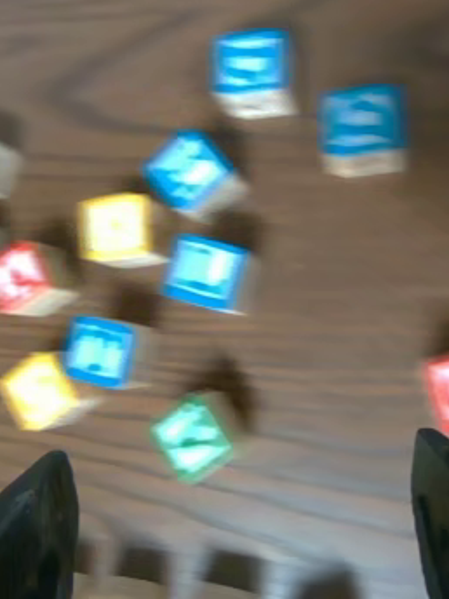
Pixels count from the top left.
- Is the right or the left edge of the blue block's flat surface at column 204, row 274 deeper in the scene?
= Left
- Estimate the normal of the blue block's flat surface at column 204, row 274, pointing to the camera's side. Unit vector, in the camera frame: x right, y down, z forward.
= x=-0.30, y=-0.08, z=-0.95
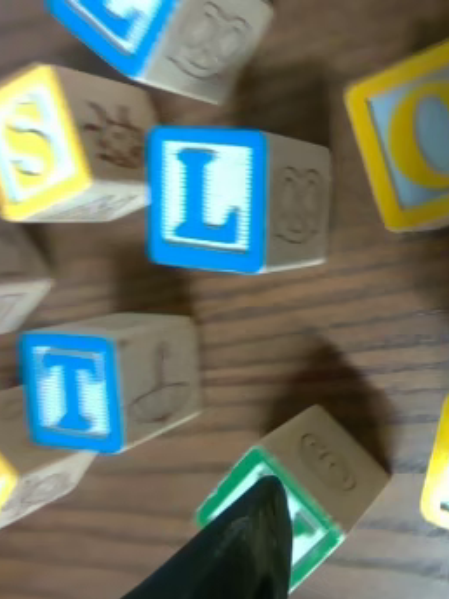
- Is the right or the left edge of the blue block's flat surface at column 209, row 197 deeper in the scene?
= Left
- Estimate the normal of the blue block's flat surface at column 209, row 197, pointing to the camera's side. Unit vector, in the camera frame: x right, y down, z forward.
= x=-0.60, y=0.13, z=-0.79
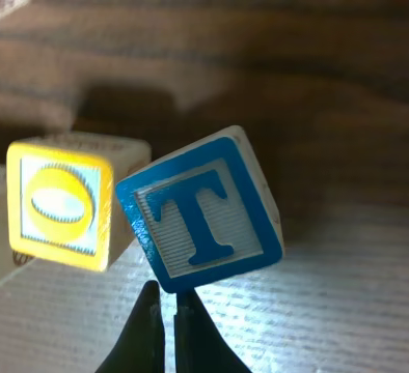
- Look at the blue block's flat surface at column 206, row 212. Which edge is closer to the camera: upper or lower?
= Upper
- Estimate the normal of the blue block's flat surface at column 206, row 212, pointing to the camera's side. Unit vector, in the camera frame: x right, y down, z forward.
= x=-0.04, y=0.13, z=-0.99
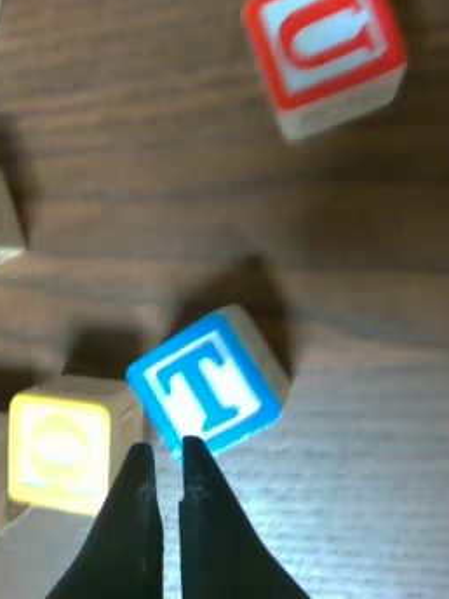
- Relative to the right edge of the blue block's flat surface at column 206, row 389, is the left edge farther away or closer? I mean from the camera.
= Farther away
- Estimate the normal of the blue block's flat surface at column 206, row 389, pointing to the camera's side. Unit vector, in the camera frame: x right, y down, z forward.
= x=-0.13, y=0.03, z=-0.99
